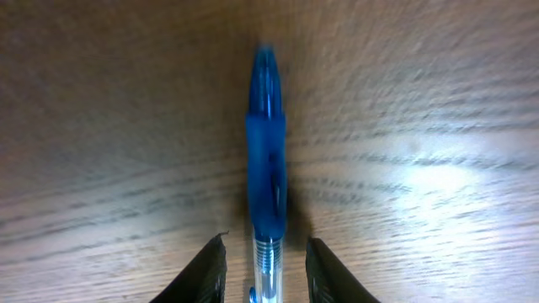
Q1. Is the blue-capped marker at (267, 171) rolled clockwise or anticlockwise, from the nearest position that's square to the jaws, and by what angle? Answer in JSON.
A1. {"direction": "anticlockwise", "degrees": 1}

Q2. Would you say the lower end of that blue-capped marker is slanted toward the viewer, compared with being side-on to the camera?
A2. no

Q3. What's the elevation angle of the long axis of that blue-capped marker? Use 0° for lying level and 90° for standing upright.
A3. 5°

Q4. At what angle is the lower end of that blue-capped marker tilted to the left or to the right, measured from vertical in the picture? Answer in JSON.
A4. {"direction": "right", "degrees": 1}

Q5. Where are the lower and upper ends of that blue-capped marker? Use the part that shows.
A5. (269, 302) and (265, 47)

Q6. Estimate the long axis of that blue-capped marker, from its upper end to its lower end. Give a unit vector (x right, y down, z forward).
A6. [0.01, 0.94, 0.34]

